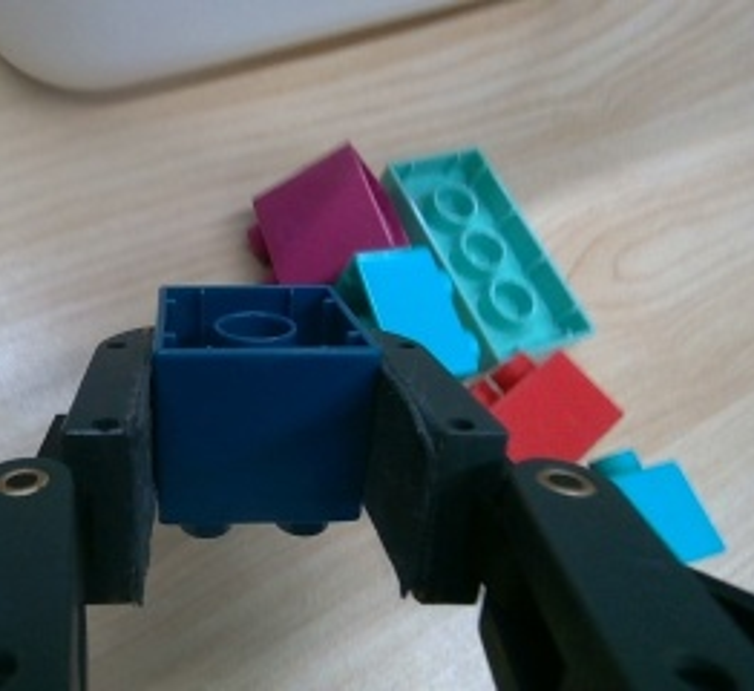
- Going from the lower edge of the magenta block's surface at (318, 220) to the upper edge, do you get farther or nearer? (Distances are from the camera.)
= farther
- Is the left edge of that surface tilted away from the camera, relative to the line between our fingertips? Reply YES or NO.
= YES
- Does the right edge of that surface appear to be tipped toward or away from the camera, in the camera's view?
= toward
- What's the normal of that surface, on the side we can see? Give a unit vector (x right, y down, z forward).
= [-0.31, -0.22, -0.93]
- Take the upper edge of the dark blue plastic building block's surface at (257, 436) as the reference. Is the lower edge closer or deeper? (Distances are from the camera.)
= deeper
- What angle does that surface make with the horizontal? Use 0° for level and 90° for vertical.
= 41°
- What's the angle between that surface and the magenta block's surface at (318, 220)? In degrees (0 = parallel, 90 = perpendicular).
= 46°
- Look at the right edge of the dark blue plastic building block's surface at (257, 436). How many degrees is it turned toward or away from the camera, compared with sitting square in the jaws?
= 1° away
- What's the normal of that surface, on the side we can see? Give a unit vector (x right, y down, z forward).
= [0.29, 0.27, -0.92]
